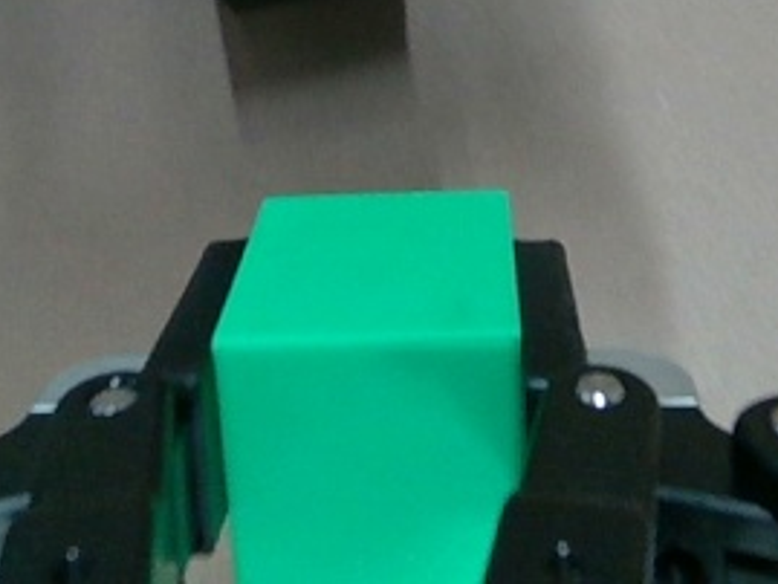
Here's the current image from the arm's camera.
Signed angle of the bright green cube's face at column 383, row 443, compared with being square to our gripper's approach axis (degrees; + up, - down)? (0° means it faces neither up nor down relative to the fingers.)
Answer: 1
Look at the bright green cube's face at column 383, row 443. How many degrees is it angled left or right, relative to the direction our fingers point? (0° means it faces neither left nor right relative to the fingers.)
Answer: 3° left
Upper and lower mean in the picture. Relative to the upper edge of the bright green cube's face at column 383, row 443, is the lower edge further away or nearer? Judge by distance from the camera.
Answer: Further away
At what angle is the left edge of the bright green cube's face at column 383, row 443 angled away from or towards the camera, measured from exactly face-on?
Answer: 7° away
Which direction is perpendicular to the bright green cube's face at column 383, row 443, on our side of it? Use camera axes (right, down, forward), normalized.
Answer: x=-0.10, y=0.42, z=-0.90
